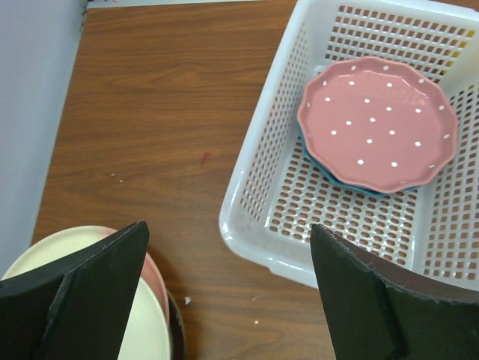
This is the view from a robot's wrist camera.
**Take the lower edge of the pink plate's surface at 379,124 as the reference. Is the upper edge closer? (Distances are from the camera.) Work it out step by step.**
Normal (right, down, forward): (-0.06, -0.36, -0.93)
Result: No.

